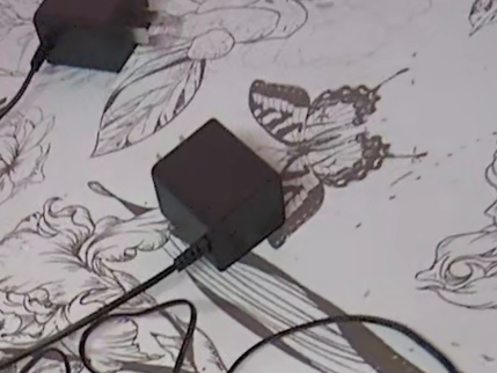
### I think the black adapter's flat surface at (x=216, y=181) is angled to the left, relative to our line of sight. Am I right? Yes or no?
Yes

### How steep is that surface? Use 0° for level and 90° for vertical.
2°

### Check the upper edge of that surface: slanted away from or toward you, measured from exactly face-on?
Away

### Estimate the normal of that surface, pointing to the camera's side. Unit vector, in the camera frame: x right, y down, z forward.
(-0.16, -0.72, -0.68)

